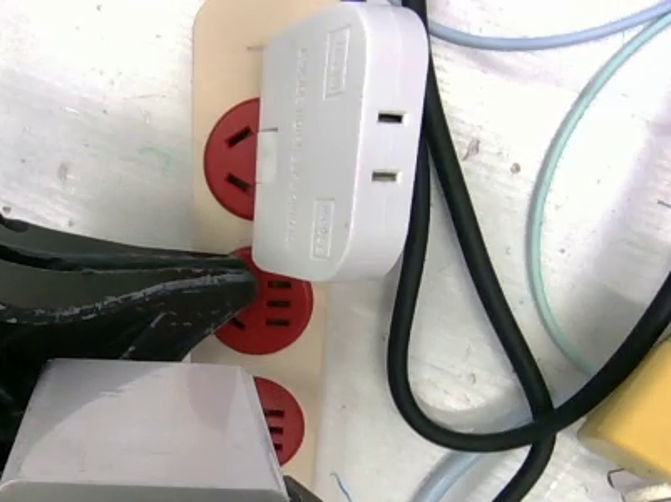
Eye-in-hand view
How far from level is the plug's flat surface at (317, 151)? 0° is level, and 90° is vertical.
54°
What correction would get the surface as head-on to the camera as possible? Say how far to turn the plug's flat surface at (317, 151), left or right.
turn it right by 57°
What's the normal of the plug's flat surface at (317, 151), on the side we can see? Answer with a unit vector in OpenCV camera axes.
x=-0.82, y=-0.02, z=-0.58
